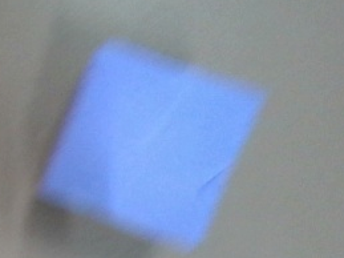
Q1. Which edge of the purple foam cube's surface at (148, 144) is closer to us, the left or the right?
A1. the left edge

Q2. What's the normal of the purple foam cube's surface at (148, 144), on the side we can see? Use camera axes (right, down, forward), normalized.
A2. [0.28, -0.09, -0.96]

